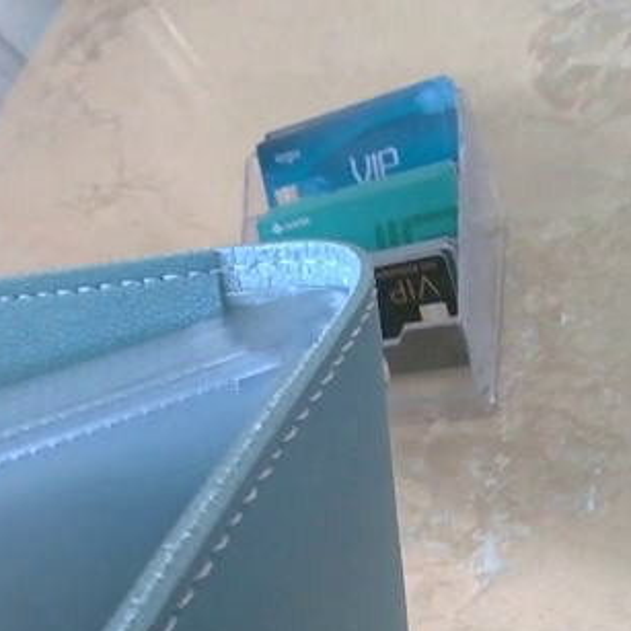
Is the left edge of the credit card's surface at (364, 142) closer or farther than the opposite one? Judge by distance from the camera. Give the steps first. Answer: Normal (right, down, forward): x=-0.40, y=0.13, z=-0.91
Result: Farther.
